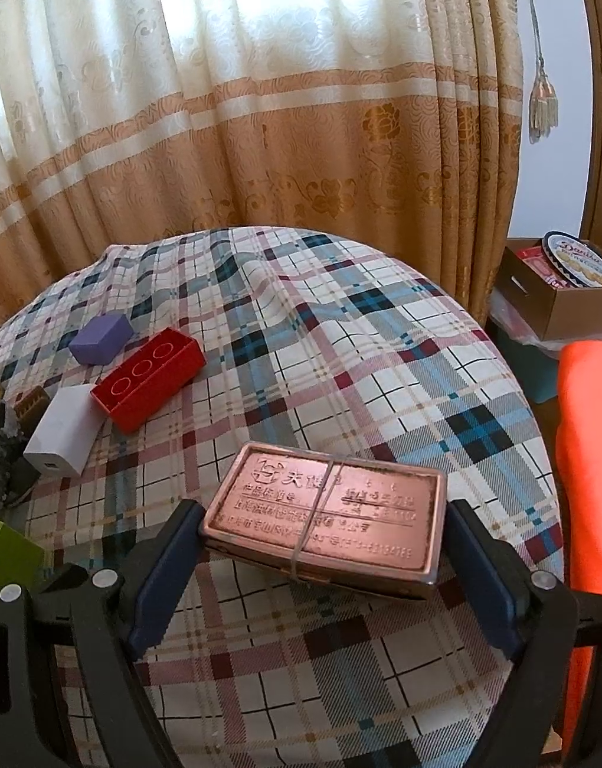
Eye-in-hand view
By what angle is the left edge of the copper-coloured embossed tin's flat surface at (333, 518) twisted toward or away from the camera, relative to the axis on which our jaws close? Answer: 6° away
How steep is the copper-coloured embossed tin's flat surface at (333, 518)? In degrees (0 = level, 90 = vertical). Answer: 8°
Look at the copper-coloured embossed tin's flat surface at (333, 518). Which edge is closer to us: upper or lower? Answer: lower
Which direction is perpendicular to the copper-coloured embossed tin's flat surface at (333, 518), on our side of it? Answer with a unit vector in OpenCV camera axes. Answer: (-0.14, -0.79, -0.60)
